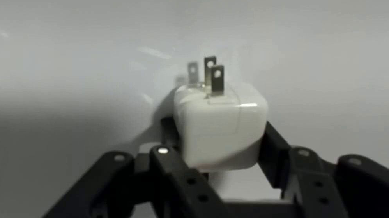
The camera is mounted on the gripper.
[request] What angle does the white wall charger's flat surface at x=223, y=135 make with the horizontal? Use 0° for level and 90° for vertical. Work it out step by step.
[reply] Normal (right, down, forward): [0.18, 0.42, -0.89]
Up: [0.41, 0.40, -0.82]
Result: 14 deg
